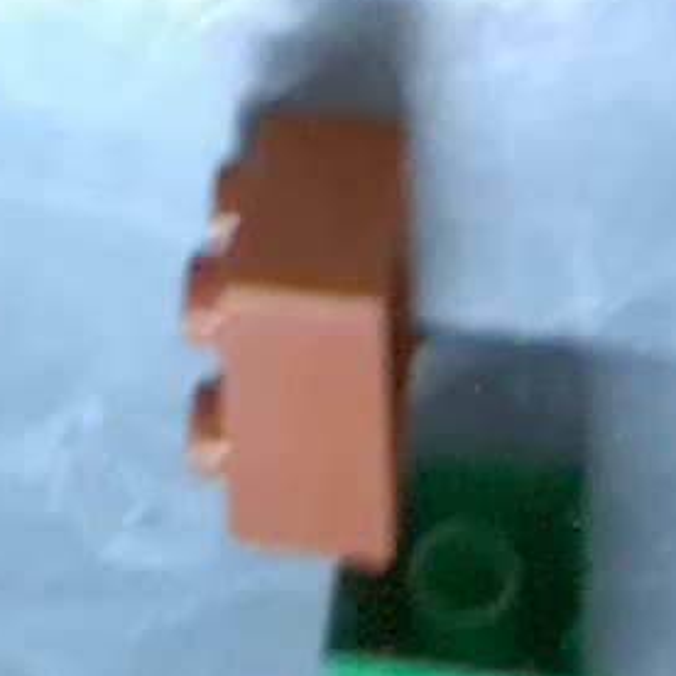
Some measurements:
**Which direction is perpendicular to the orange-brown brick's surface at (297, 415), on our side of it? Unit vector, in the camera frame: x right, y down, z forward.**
(-0.10, 0.65, -0.75)

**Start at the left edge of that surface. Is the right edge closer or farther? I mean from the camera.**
Closer.

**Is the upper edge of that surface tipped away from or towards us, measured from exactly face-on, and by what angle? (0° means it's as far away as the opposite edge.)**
43° towards us.

